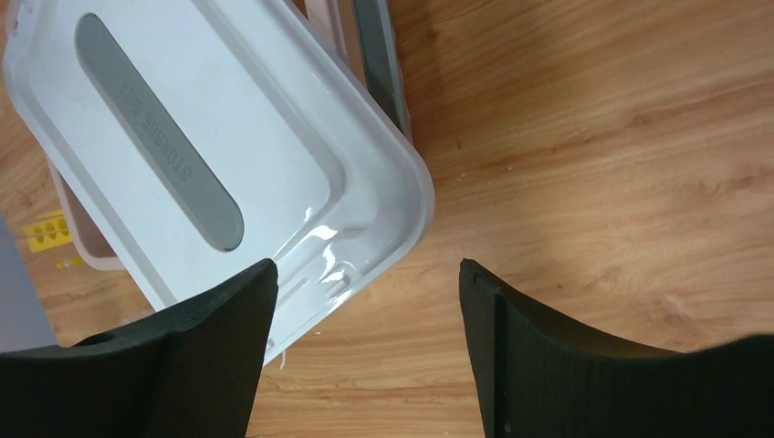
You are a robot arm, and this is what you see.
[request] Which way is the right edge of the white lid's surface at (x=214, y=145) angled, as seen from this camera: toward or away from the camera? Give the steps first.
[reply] Normal (right, down, forward): (-0.41, 0.21, -0.89)
Result: toward the camera
